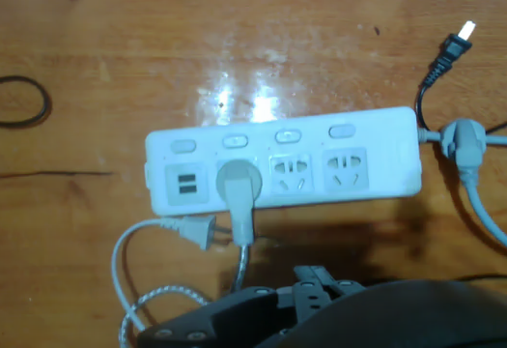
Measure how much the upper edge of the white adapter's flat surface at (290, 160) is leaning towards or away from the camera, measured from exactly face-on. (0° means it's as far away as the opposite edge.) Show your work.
Normal (right, down, forward): (-0.01, 0.07, -1.00)
Result: towards the camera by 2°

